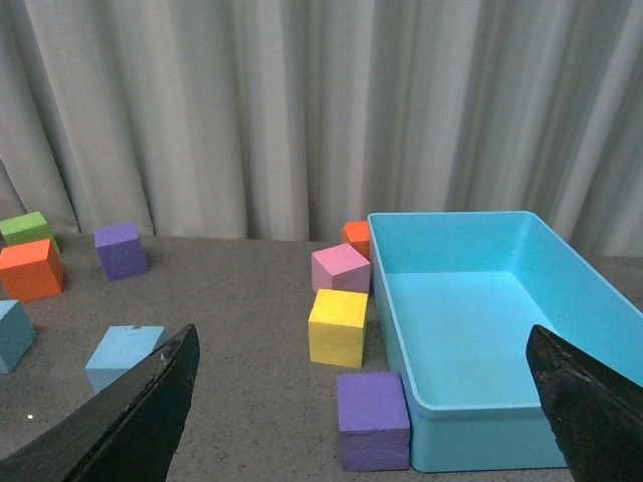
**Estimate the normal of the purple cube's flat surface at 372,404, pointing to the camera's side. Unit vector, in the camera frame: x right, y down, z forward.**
x=-0.04, y=-0.86, z=-0.51

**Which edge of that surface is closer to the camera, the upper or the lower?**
The lower edge

